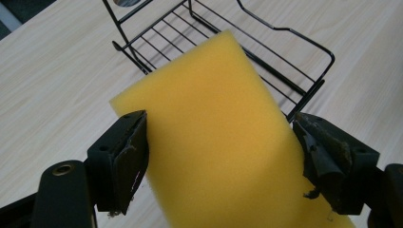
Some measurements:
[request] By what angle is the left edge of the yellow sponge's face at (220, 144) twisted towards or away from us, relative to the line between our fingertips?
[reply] away by 3 deg
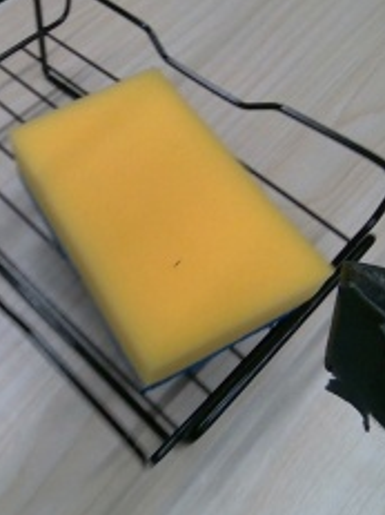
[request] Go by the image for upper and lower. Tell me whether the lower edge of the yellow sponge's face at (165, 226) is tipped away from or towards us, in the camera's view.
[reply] towards
